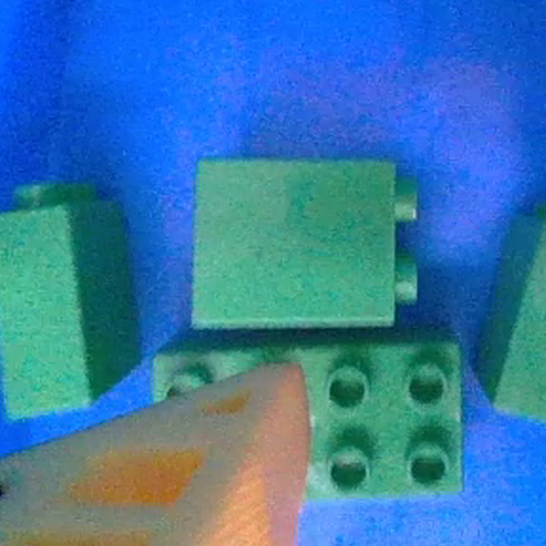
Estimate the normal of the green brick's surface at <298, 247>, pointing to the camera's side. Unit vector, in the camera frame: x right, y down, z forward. x=-0.11, y=0.08, z=-0.99
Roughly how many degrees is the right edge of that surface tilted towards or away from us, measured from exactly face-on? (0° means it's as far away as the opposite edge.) 4 degrees towards
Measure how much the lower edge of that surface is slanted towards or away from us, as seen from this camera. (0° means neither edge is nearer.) 3 degrees away
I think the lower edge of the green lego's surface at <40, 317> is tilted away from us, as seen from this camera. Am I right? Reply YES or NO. YES
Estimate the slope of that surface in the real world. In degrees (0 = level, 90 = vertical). 2 degrees
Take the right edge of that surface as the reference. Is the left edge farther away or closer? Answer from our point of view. farther away
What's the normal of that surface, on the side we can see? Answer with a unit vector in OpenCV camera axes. x=-0.08, y=0.13, z=-0.99
